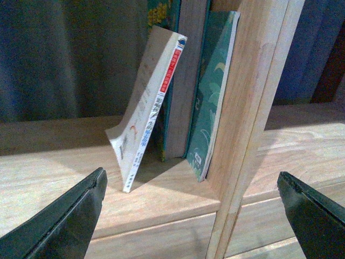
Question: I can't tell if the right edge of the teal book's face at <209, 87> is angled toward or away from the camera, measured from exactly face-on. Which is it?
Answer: Toward the camera.

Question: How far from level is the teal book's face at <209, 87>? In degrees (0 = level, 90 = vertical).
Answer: 89°.

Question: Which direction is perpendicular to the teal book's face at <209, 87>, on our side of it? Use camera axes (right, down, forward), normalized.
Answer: x=-0.95, y=0.07, z=-0.32

